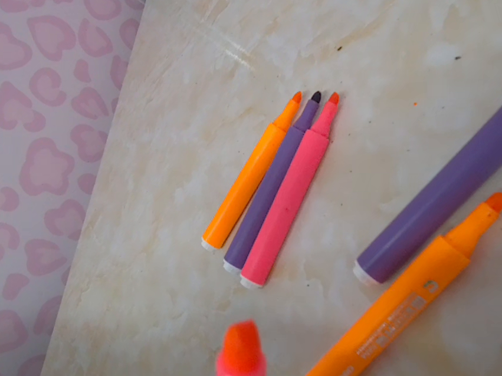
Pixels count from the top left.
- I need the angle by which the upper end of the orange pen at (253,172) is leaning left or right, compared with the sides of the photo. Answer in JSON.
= {"direction": "right", "degrees": 31}
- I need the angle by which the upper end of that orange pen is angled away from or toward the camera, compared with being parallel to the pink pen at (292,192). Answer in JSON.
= {"direction": "toward", "degrees": 9}
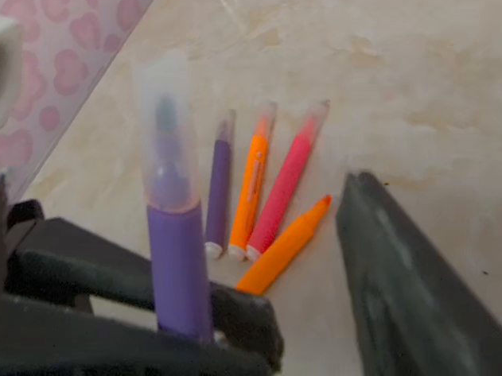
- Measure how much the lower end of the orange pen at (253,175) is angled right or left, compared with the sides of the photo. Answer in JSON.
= {"direction": "left", "degrees": 12}
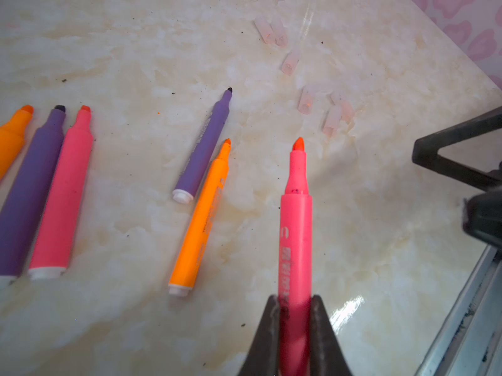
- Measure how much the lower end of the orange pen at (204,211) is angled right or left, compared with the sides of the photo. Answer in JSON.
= {"direction": "left", "degrees": 18}
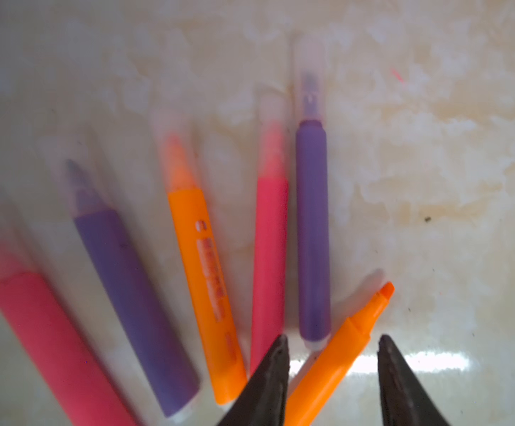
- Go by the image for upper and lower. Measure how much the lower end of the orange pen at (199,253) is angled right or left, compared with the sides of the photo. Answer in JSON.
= {"direction": "right", "degrees": 13}
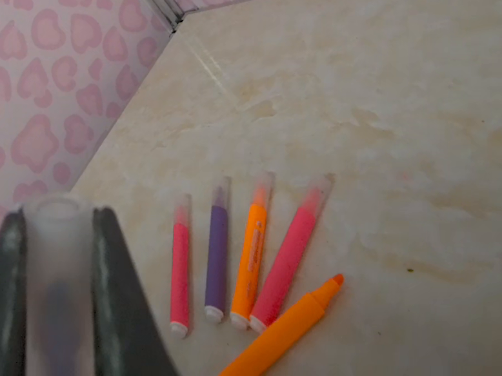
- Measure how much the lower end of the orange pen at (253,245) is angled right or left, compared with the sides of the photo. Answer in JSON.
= {"direction": "left", "degrees": 10}
